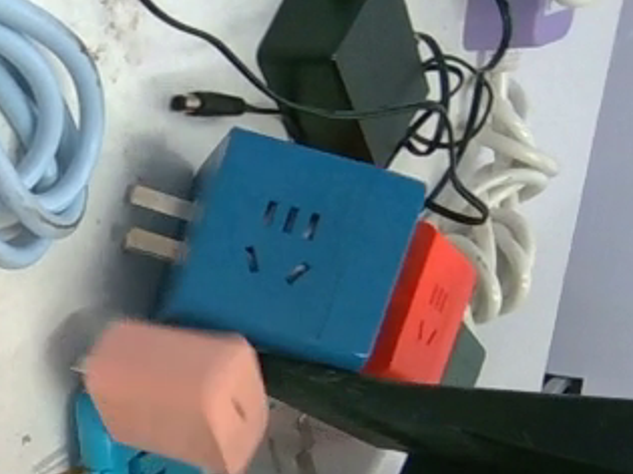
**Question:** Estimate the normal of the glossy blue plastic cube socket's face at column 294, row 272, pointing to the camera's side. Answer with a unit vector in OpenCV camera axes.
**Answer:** [0.35, -0.29, -0.89]

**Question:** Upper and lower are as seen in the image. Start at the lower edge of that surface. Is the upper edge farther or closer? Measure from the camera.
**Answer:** Farther

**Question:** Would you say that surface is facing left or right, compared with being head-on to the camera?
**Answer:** Right

